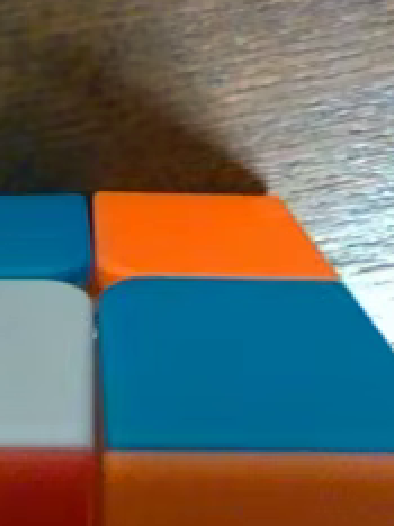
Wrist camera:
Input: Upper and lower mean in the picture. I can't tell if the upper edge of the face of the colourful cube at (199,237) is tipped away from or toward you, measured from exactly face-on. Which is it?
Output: Away from me.
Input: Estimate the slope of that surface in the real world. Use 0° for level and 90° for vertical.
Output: 89 degrees.
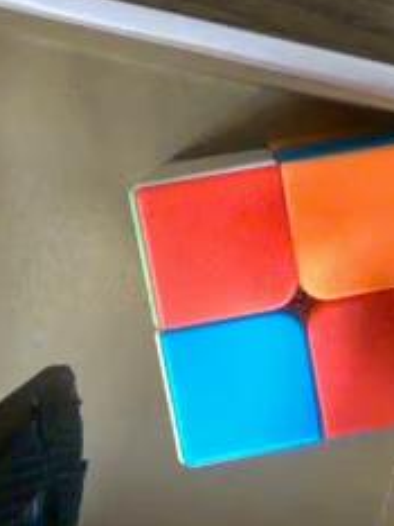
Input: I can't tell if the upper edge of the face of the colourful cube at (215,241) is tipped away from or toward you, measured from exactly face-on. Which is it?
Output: Toward me.
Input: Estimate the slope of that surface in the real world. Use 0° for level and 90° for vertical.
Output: 2 degrees.
